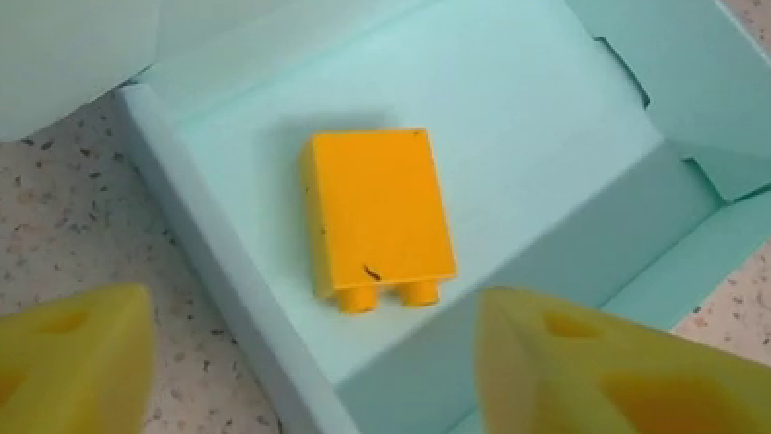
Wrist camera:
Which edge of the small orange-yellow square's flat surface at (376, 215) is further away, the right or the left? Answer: Right
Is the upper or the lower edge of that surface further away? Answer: Upper
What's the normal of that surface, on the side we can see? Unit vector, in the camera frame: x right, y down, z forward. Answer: (0.31, -0.25, -0.92)
